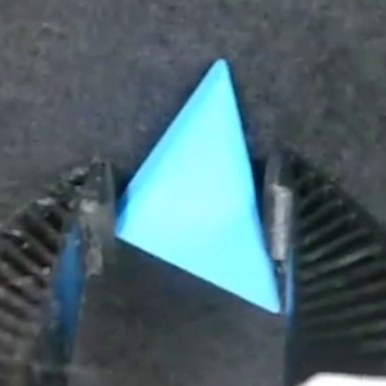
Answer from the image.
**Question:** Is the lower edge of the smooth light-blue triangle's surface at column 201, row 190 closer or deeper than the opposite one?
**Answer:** deeper

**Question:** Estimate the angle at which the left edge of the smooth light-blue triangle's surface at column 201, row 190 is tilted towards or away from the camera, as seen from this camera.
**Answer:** 2 deg towards

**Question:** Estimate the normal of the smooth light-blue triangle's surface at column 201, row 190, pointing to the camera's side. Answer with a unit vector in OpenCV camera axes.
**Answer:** (0.02, 0.45, -0.89)

